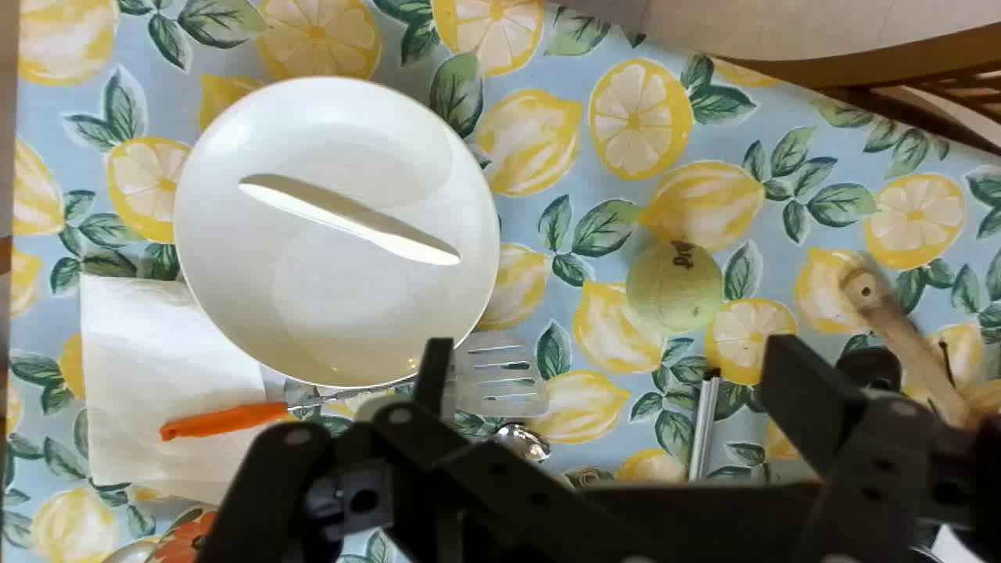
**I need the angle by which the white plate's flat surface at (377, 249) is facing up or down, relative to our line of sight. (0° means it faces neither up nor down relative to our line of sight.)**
16° down

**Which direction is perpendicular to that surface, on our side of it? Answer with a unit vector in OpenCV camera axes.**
[-0.01, 0.32, -0.95]

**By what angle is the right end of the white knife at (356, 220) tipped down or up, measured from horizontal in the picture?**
22° down

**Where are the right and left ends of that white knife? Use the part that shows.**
(459, 261) and (242, 175)

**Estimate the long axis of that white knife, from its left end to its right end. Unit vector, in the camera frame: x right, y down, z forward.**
[0.90, 0.36, 0.26]

